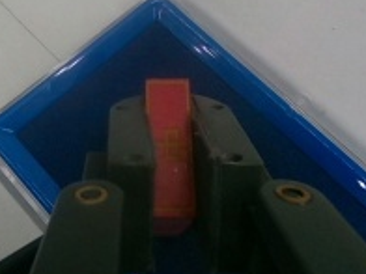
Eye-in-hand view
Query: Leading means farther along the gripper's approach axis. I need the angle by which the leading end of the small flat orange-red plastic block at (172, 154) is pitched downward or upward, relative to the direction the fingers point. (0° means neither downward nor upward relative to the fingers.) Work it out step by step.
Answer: Ends: upper (169, 78); lower (175, 233)
Axis, lower to upper (right, down, forward): x=-0.04, y=-0.92, z=0.39
Fingers: x=-0.13, y=-0.38, z=0.92
Result: Up by 45°
